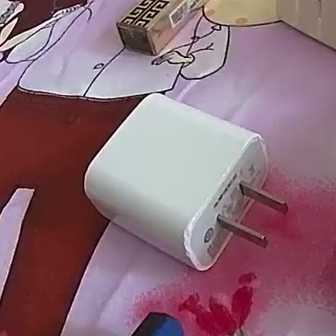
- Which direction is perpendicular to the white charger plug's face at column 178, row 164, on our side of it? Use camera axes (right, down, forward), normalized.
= [-0.27, -0.56, -0.78]
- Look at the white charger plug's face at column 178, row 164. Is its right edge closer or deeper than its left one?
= Closer.
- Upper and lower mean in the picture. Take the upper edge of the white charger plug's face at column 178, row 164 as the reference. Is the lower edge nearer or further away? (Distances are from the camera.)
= Nearer.
